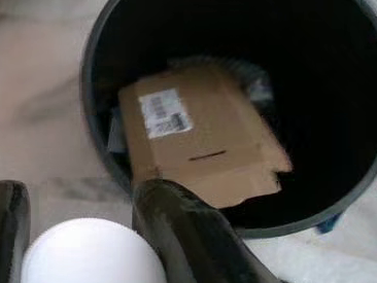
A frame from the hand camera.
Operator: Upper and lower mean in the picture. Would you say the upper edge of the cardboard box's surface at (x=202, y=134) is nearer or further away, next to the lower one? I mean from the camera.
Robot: Further away.
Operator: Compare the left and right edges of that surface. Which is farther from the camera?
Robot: Left.
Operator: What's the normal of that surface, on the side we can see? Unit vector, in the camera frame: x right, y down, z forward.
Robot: (-0.14, -0.75, -0.64)
